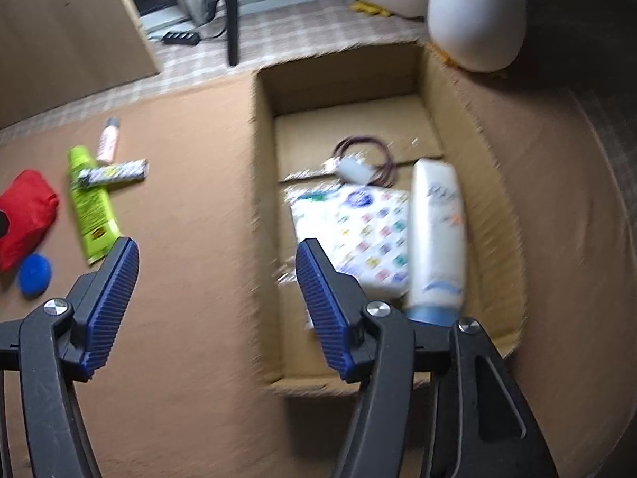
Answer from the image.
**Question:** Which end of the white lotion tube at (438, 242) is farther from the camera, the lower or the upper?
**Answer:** upper

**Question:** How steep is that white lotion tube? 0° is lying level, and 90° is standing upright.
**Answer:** 4 degrees

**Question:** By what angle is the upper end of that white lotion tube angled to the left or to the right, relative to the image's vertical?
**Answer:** 0 degrees

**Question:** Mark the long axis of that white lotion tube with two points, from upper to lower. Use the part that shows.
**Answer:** (433, 157) and (433, 326)

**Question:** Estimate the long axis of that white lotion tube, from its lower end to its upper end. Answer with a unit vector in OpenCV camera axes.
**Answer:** x=0.14, y=-0.91, z=0.38

